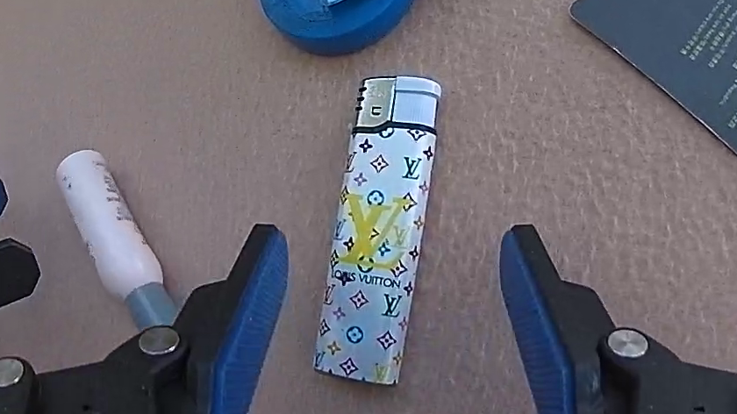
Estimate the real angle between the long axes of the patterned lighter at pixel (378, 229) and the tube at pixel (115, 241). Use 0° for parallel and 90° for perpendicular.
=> 43°
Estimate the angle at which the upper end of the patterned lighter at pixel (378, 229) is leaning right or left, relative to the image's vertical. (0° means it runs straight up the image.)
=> 8° right
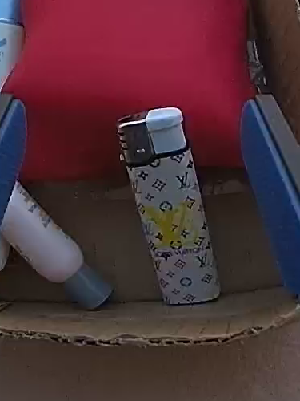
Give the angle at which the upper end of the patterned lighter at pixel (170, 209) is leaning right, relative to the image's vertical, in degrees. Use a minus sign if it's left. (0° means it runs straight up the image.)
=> -14
